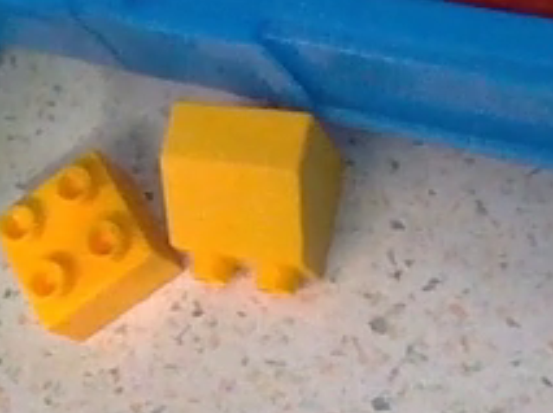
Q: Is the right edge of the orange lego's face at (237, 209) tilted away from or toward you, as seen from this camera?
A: Toward me.
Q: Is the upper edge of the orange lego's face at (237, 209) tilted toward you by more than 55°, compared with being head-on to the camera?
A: No.
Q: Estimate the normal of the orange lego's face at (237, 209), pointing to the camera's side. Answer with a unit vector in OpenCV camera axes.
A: x=-0.34, y=0.47, z=-0.81
